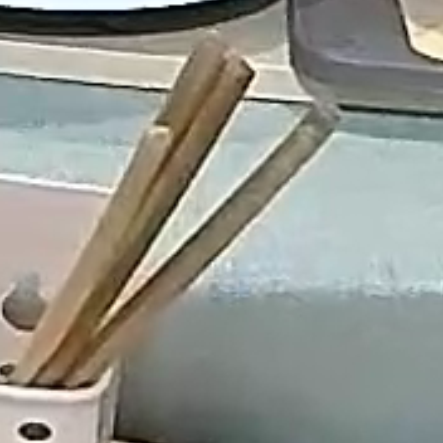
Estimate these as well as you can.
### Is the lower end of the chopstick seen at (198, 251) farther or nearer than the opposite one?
Farther.

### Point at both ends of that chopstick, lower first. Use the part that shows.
(62, 387) and (331, 113)

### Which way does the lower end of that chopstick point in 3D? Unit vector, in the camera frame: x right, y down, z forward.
(-0.54, 0.56, 0.63)

